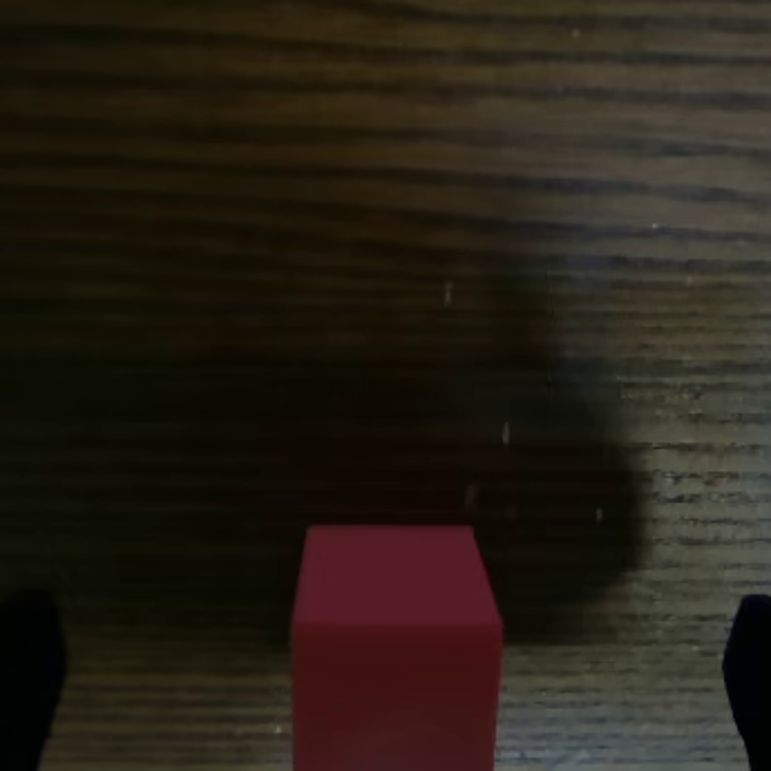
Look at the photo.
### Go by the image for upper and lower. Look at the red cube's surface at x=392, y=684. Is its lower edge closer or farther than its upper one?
Farther.

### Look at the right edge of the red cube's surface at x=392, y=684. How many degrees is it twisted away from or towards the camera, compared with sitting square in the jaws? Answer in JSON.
{"direction": "away", "degrees": 2}

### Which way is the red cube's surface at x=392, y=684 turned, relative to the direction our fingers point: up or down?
Up.

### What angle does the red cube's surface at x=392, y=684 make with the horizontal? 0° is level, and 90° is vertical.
5°.

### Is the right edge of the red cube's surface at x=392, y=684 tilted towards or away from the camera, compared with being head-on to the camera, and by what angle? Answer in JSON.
{"direction": "away", "degrees": 2}

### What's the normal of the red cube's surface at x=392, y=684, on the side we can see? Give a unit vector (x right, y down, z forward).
x=0.02, y=0.14, z=-0.99

